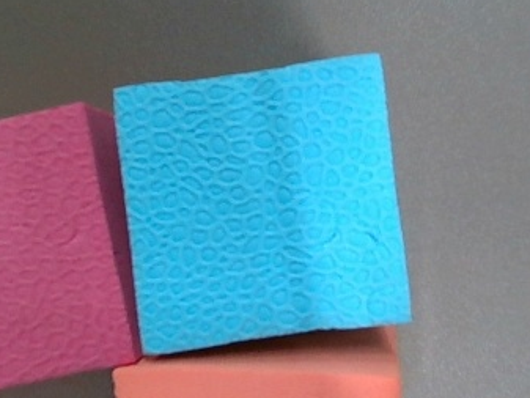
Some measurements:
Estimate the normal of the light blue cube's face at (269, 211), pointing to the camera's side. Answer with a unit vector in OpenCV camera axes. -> (-0.11, -0.09, -0.99)
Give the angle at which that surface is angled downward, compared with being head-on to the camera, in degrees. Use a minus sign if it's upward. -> -4
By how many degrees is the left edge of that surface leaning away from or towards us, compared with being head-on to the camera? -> Away by 6 deg
